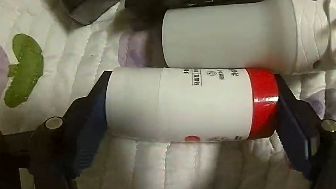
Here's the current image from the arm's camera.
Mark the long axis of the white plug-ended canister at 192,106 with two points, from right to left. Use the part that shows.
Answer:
278,102 and 105,102
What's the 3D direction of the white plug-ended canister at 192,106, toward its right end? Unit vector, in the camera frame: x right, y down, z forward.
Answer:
x=0.99, y=0.02, z=-0.14
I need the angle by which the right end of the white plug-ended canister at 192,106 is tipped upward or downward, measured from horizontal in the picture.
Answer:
0 deg
